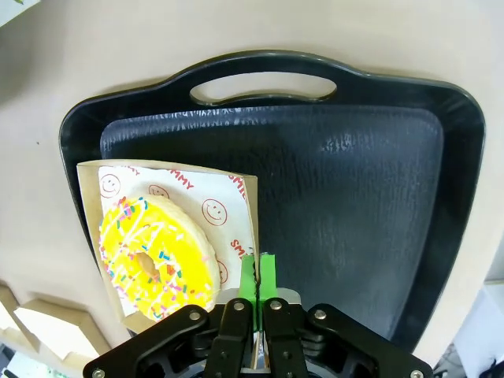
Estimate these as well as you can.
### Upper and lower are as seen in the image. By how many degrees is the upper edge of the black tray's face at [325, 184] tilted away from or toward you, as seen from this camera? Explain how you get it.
Normal (right, down, forward): (-0.09, 0.40, -0.91)
Result: toward by 23 deg

